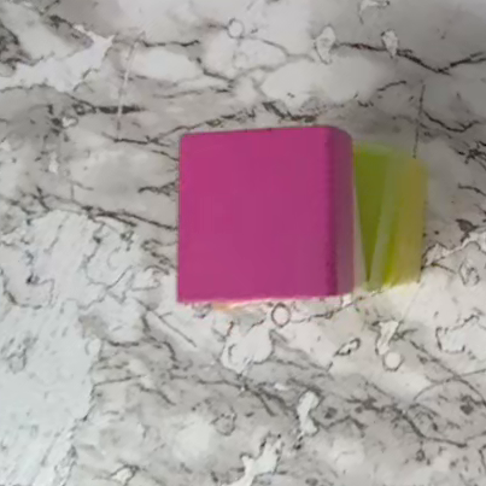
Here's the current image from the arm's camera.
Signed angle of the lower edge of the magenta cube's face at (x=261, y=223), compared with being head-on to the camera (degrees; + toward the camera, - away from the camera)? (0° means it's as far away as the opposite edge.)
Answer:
4
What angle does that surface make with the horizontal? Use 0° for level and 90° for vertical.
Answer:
1 degree
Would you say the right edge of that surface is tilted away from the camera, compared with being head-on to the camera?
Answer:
No
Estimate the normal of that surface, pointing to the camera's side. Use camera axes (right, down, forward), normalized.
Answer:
[-0.38, -0.04, -0.92]
